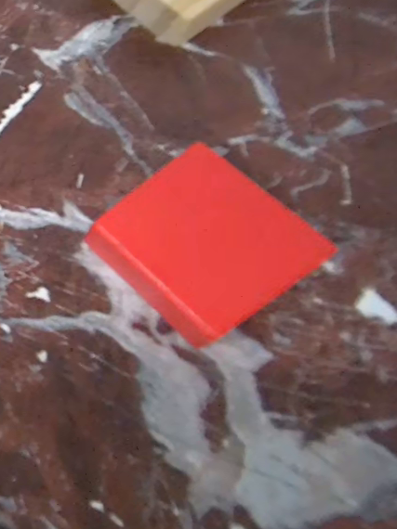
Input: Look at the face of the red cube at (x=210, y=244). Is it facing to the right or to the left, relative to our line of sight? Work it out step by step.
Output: Normal (right, down, forward): x=0.21, y=-0.26, z=-0.94
Result: to the right
